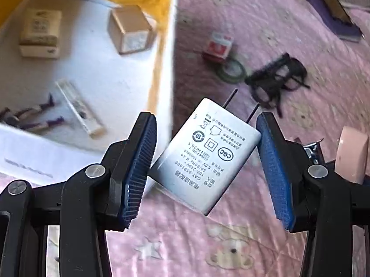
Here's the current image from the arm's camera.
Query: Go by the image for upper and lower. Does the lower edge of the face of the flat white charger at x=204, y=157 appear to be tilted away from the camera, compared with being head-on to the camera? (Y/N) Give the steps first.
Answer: Normal (right, down, forward): x=-0.07, y=-0.26, z=-0.96
Result: N
